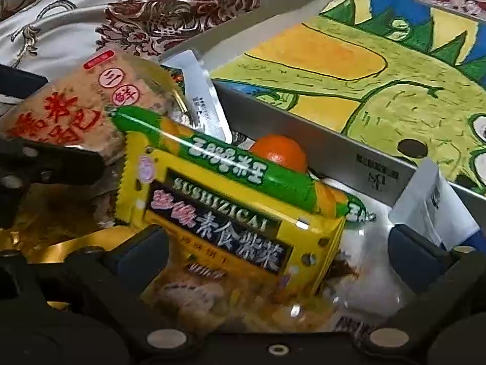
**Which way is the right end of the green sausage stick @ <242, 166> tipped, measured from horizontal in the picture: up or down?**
down

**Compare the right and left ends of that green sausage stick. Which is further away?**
the left end

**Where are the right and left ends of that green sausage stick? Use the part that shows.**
<371, 219> and <114, 109>

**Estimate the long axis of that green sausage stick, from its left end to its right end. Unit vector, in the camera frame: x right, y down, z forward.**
(0.91, 0.39, -0.15)

